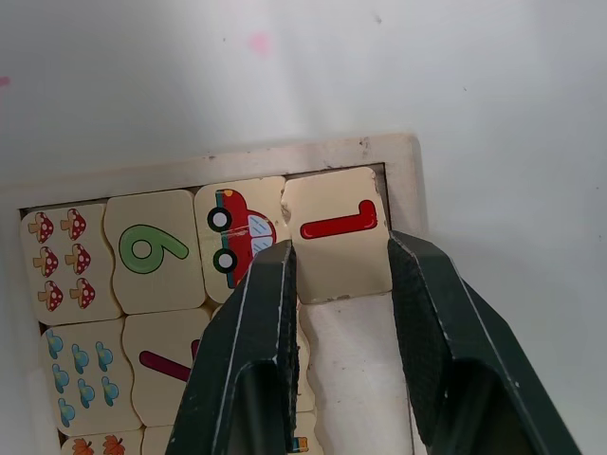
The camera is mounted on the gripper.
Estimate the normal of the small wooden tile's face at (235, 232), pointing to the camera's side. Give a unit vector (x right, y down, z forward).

[-0.07, 0.06, -1.00]

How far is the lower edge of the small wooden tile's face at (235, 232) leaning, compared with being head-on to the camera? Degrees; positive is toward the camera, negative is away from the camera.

-5

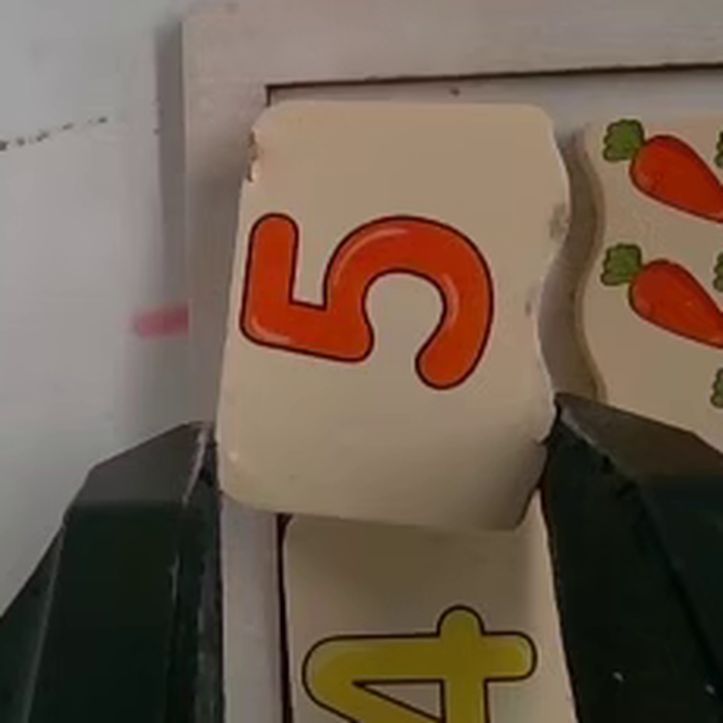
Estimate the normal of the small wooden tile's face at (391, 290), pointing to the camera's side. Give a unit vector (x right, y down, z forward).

[-0.08, -0.18, -0.98]

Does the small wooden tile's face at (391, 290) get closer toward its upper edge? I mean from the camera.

nope

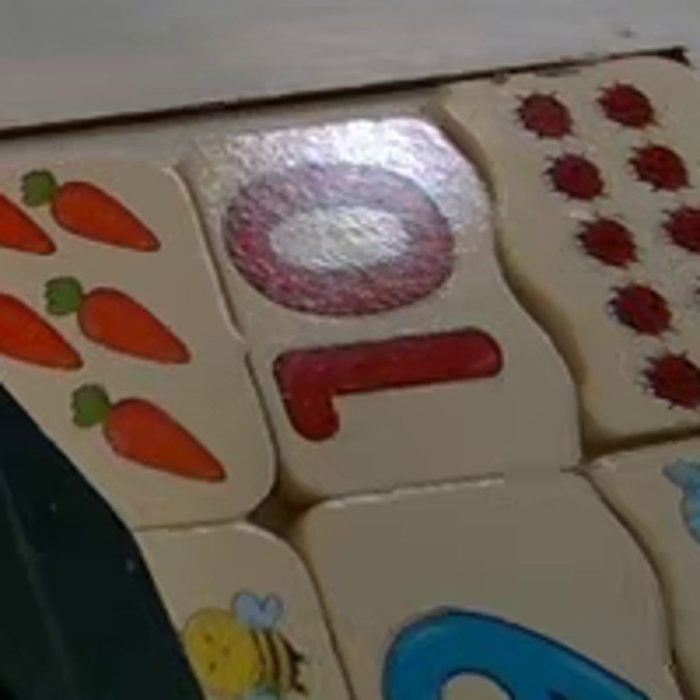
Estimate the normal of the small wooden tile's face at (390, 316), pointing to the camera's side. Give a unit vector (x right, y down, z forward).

[0.40, -0.36, -0.84]

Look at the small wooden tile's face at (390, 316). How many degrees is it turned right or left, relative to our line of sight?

right by 27 deg

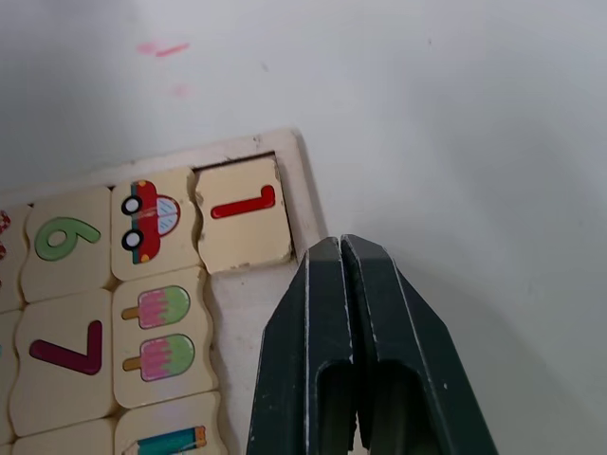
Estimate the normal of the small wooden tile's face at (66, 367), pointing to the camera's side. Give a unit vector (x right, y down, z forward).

[-0.07, -0.38, -0.92]

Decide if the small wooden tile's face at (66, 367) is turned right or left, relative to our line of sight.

left

